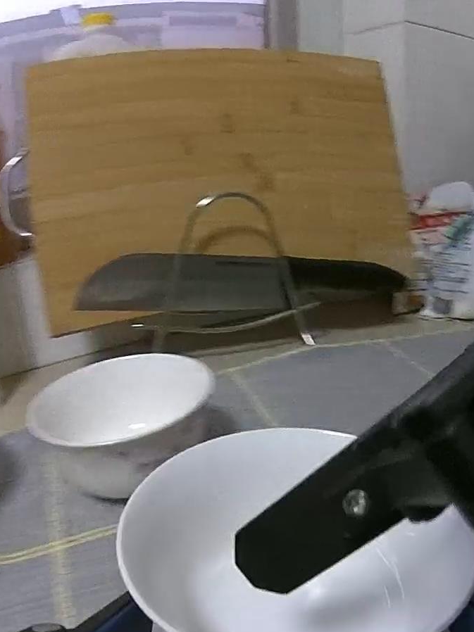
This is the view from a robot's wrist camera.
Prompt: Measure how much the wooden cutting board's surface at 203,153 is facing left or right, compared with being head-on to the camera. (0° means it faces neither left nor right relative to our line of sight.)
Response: 15 deg right

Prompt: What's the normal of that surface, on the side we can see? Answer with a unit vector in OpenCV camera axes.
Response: (0.30, -0.06, -0.95)

